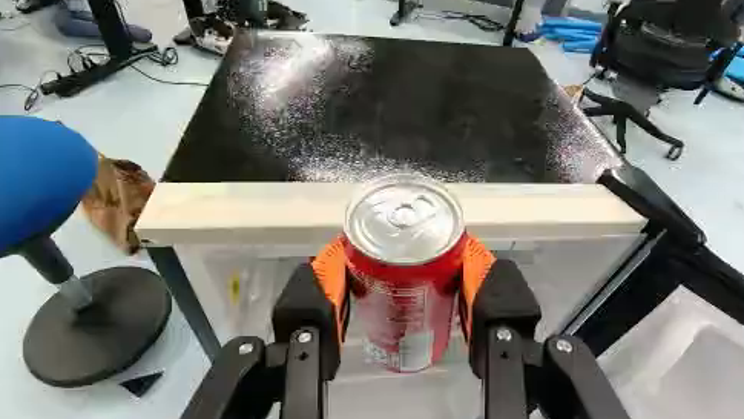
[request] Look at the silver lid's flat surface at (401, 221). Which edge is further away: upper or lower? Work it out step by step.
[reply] Normal (right, down, forward): [-0.03, -0.61, -0.79]
Result: Upper.
